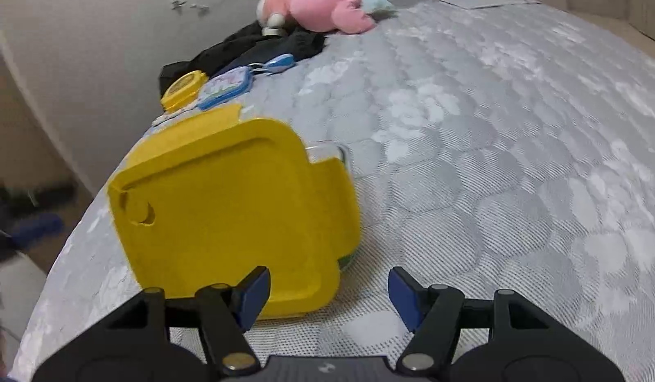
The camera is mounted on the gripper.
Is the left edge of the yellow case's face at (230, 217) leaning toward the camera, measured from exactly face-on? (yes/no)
No
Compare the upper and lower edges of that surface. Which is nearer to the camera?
The upper edge
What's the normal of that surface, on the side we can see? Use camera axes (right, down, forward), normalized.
x=-0.16, y=0.23, z=-0.96
